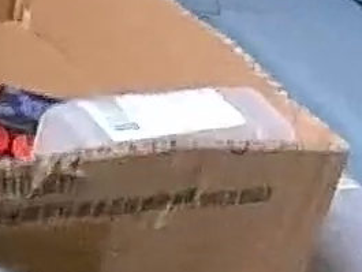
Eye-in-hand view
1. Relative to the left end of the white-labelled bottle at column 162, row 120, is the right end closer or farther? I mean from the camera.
Farther
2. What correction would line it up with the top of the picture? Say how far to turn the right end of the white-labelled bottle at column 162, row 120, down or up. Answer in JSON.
{"turn": "down", "degrees": 4}
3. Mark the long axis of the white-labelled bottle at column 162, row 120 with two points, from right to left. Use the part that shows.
column 295, row 112 and column 29, row 129
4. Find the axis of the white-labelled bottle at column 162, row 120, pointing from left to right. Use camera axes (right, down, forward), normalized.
(0.83, -0.07, 0.55)
